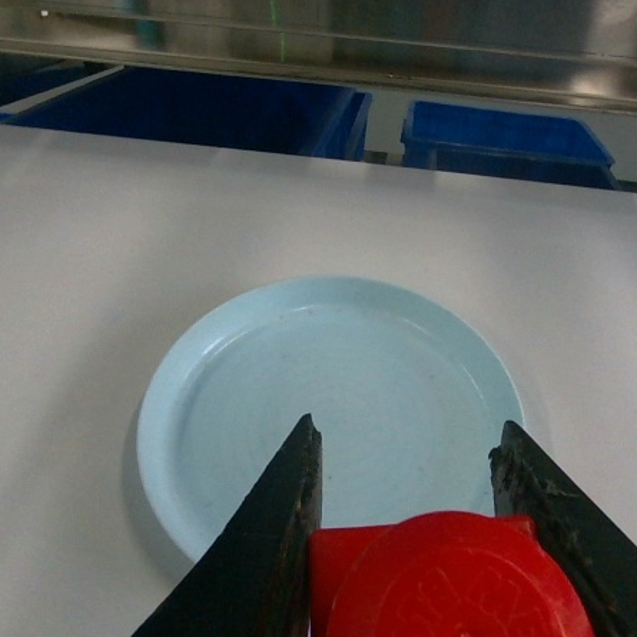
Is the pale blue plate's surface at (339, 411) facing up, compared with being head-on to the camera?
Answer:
yes
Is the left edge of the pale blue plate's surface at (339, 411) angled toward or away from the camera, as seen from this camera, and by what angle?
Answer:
toward by 3°
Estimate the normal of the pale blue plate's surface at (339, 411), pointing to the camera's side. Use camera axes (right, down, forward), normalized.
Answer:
(0.01, -0.67, -0.74)
